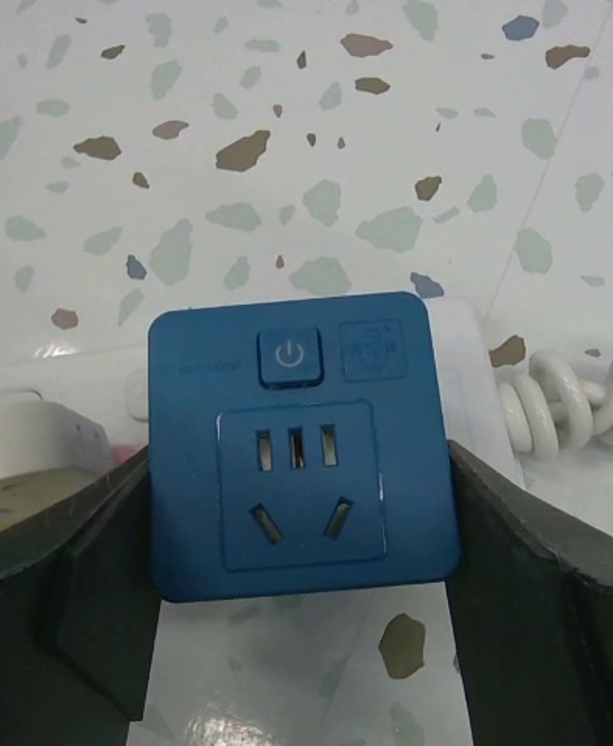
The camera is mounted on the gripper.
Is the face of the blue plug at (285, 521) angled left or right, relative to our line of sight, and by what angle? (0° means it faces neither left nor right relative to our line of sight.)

left by 2°

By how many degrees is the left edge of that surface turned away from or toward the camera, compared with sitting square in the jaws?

0°

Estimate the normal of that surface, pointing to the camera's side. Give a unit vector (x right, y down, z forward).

(-0.01, -0.29, -0.96)

